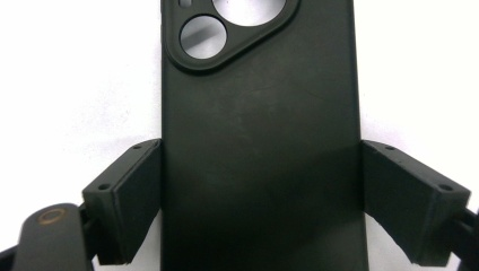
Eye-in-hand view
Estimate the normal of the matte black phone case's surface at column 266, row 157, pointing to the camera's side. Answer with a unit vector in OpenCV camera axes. x=-0.02, y=-0.04, z=-1.00
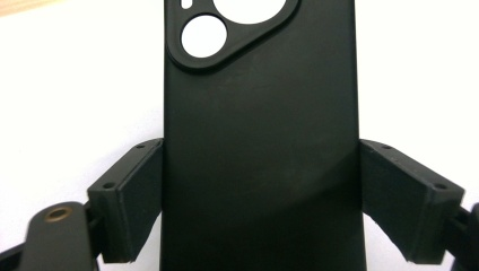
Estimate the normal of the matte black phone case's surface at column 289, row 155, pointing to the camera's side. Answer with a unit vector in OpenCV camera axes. x=0.09, y=0.05, z=-0.99
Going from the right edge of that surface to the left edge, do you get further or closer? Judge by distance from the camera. Closer.
